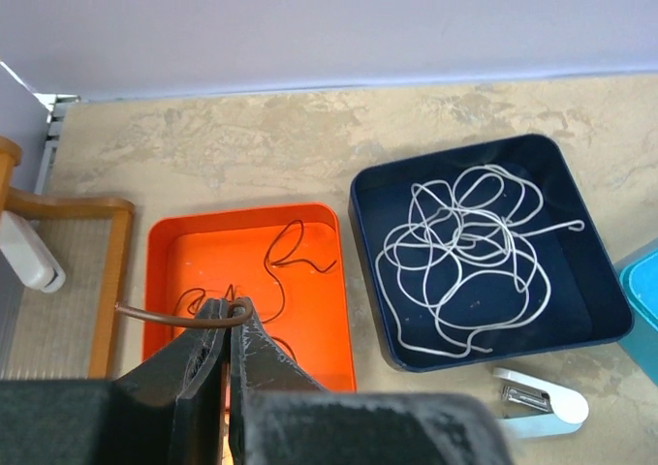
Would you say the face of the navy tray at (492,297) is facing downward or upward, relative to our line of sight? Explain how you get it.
Normal (right, down, forward): (-0.01, -0.31, -0.95)
Result: up
